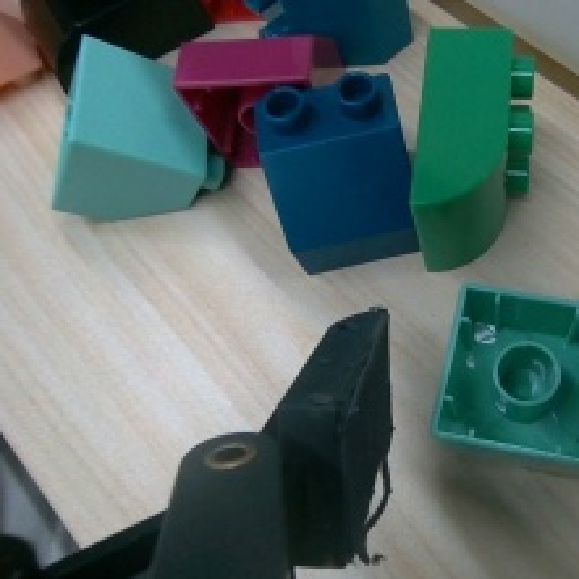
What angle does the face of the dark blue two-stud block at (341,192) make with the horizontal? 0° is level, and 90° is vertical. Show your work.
Normal (right, down, forward): [-0.17, 0.40, -0.90]
Up: [-0.32, -0.40, -0.86]
Result: 48°.
